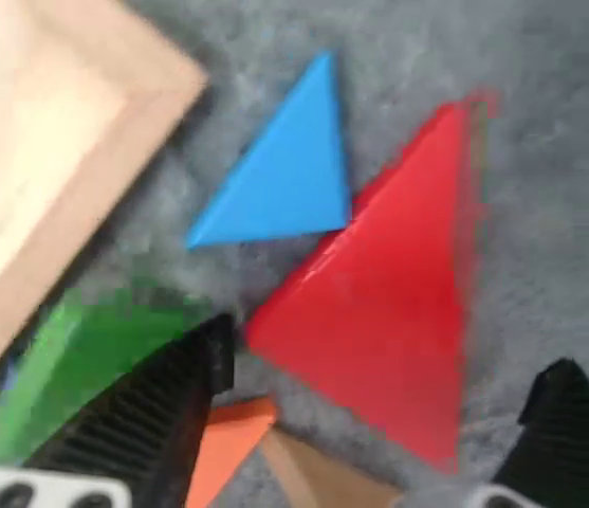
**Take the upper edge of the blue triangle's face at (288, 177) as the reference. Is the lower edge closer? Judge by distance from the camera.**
No

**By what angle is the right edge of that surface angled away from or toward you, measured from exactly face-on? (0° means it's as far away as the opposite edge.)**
4 degrees away from me

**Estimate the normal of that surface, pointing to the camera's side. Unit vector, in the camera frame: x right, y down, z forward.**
[0.08, 0.37, -0.93]

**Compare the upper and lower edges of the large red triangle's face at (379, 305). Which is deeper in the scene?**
The lower edge

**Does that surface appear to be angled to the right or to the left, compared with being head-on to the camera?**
To the right

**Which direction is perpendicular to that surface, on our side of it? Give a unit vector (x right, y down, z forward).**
[0.14, 0.43, -0.89]

